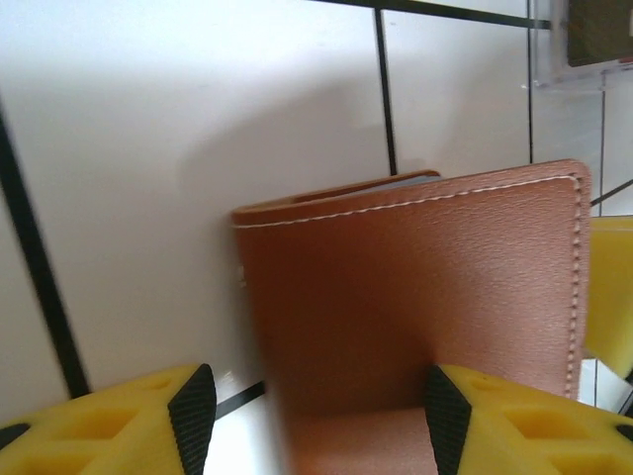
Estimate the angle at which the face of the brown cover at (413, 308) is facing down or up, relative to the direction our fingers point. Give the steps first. Normal (right, down, forward): x=0.03, y=0.29, z=-0.96
Fingers: x=0.00, y=-0.44, z=0.90
Result: Up by 9 degrees
